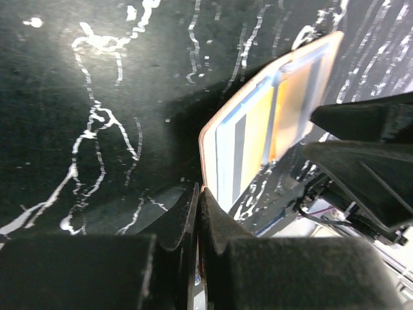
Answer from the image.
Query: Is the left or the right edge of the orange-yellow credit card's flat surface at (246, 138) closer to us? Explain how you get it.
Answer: Normal (right, down, forward): [0.77, 0.40, -0.50]
Result: left
